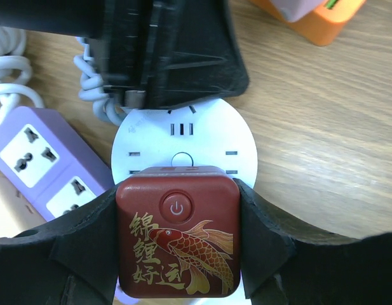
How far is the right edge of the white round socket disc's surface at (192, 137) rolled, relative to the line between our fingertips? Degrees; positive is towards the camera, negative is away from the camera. 3
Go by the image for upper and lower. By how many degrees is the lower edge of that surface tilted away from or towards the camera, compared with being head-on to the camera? Away from the camera by 2 degrees
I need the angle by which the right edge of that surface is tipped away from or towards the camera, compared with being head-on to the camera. Towards the camera by 2 degrees
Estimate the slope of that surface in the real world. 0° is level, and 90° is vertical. 9 degrees
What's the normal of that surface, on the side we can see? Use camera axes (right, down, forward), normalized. x=-0.03, y=0.09, z=-1.00
